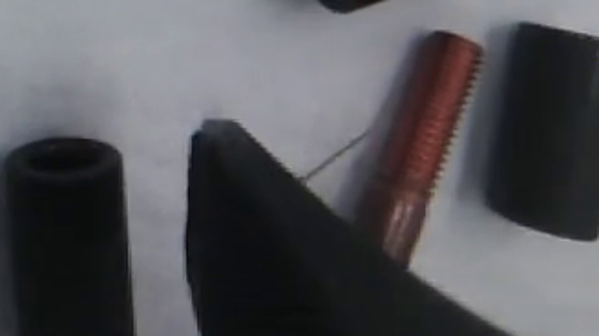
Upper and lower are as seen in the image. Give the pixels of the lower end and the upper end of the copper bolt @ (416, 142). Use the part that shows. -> (377, 252) and (455, 34)
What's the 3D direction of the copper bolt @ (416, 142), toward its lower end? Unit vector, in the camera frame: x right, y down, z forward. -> [-0.38, 0.92, -0.06]
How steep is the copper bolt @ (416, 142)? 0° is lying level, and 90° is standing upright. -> 9 deg.
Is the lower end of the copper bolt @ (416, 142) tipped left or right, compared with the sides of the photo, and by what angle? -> 20 deg left.
